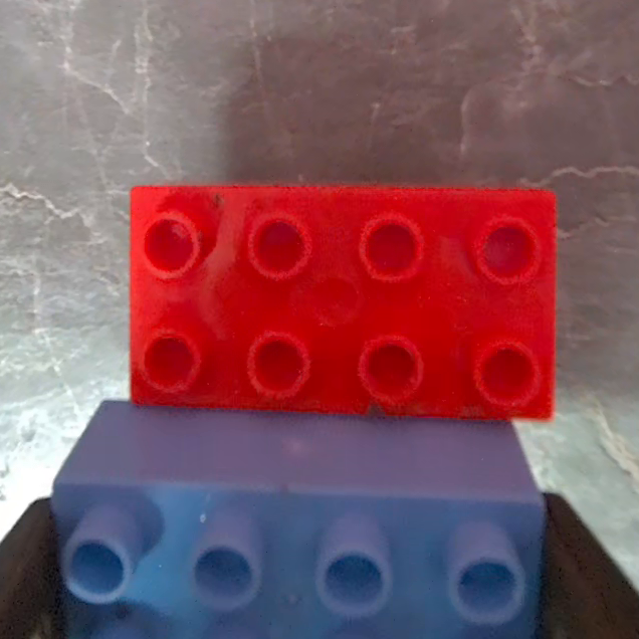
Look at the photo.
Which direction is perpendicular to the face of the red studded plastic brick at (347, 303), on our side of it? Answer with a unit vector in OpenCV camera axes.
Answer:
(-0.08, 0.23, -0.97)
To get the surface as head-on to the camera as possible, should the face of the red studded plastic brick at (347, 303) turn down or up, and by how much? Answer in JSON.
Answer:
{"turn": "up", "degrees": 12}
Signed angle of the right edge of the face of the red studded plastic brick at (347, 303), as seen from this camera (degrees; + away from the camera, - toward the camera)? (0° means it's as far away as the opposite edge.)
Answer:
-2
